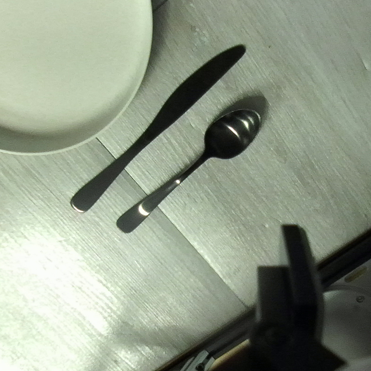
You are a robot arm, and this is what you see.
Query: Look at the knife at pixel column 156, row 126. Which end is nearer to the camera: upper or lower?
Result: Upper.
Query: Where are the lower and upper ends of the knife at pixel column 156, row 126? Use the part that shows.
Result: column 74, row 209 and column 240, row 41
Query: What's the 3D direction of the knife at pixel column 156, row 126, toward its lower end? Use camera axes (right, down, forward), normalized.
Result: (-0.70, 0.66, 0.28)
